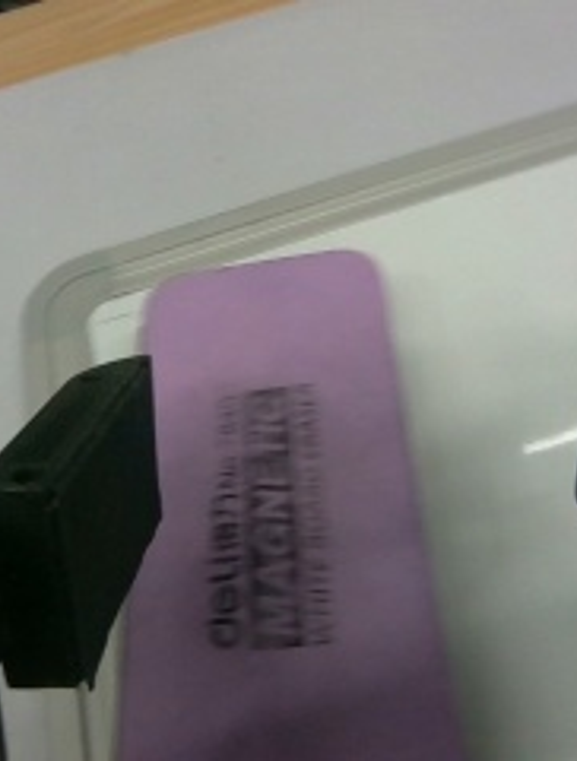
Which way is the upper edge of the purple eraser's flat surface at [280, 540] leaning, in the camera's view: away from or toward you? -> away from me
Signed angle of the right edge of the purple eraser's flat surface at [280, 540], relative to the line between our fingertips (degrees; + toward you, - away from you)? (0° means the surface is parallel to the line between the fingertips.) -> 7
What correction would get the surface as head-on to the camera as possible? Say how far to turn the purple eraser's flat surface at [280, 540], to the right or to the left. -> turn it 10 degrees to the right
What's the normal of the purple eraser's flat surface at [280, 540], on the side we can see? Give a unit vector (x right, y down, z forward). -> [-0.15, -0.49, -0.86]
